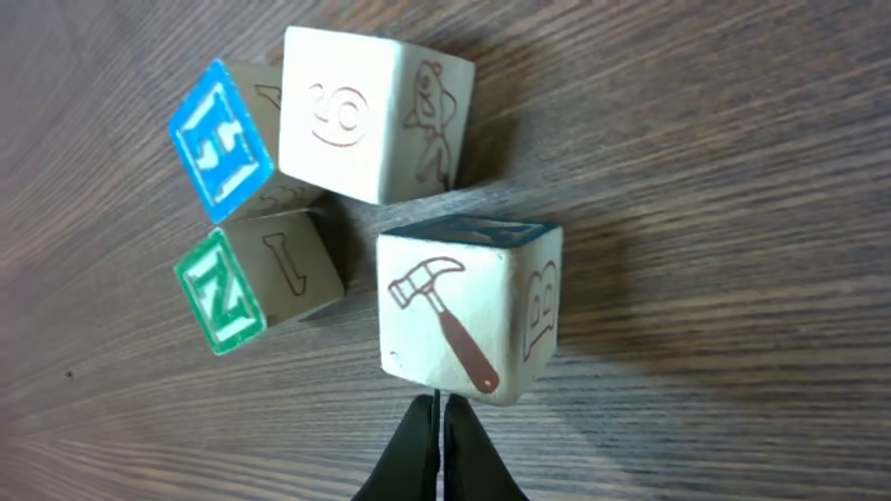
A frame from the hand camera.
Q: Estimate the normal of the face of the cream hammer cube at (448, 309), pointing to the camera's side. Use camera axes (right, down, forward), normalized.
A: [-0.45, 0.22, -0.87]
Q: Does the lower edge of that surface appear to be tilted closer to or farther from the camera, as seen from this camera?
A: farther
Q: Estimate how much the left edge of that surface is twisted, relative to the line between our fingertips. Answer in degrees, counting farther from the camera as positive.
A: 27
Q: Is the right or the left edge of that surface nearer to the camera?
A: right
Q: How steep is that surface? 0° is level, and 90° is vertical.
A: 3°
